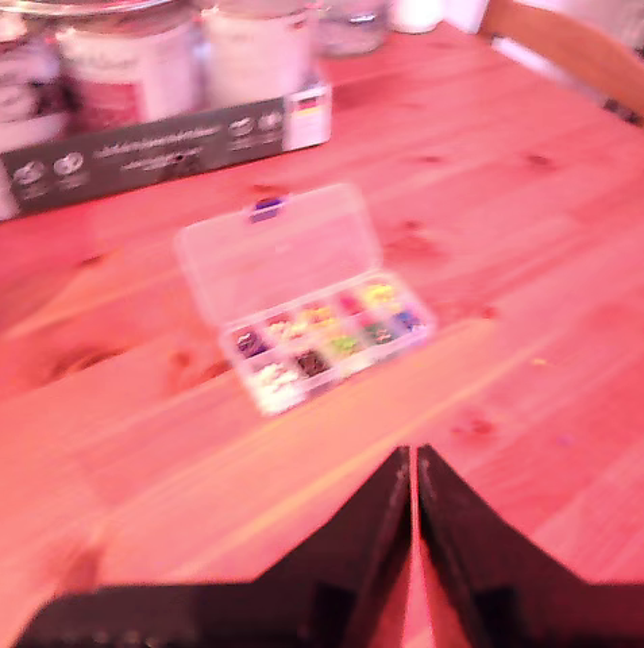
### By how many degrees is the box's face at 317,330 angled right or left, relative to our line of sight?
0°

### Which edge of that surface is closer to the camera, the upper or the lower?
the lower edge

